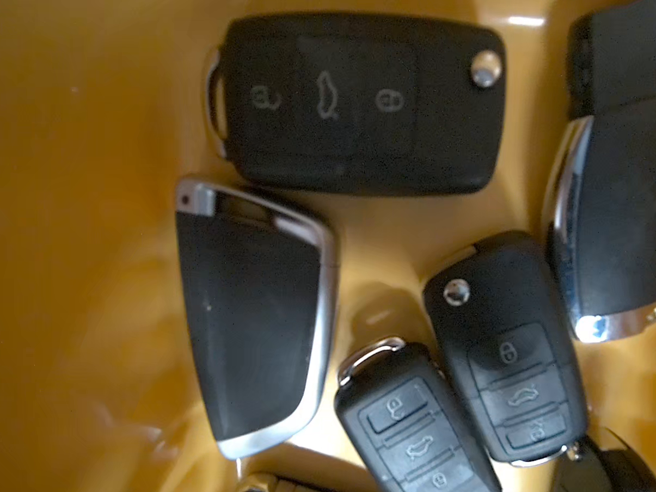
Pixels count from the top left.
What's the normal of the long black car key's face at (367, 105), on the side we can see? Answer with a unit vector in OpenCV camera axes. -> (-0.06, 0.07, -1.00)
